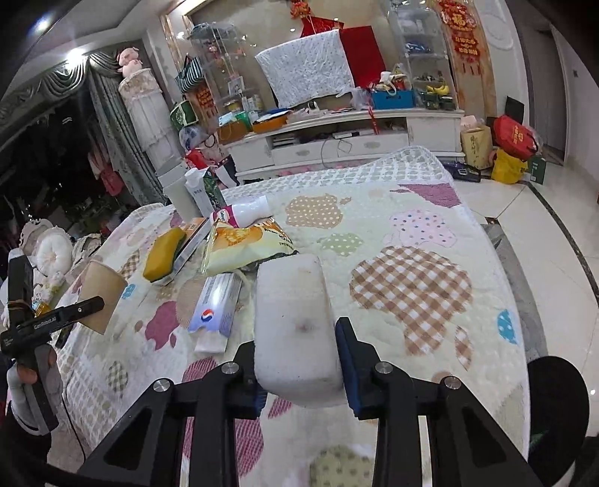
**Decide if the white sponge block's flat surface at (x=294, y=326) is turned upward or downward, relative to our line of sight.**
upward

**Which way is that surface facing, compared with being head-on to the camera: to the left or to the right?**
to the left

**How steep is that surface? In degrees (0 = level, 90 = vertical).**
9°

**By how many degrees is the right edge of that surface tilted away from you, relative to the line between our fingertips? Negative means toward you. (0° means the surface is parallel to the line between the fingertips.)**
-7

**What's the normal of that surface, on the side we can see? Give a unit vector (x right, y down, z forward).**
[-0.12, -0.75, -0.65]

